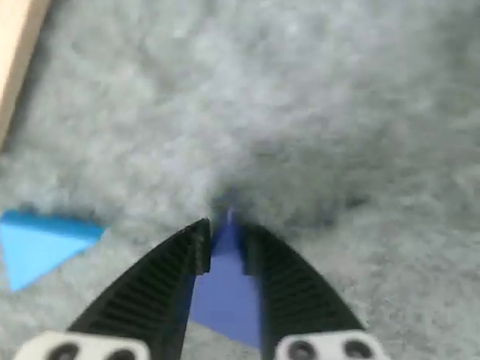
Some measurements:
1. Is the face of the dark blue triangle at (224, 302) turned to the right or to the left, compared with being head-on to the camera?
To the left.
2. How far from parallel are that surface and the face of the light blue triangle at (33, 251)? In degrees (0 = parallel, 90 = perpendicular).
3 degrees.
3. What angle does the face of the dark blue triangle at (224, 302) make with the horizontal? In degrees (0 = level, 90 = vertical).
3 degrees.
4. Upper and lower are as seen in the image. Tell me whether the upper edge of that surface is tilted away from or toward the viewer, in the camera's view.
Toward the viewer.
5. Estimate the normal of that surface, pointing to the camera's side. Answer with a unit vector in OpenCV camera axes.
(-0.10, 0.48, -0.87)
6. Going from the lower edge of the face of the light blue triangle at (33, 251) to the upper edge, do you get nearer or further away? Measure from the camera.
Nearer.
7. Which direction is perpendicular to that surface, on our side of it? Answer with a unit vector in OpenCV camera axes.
(-0.04, 0.49, -0.87)
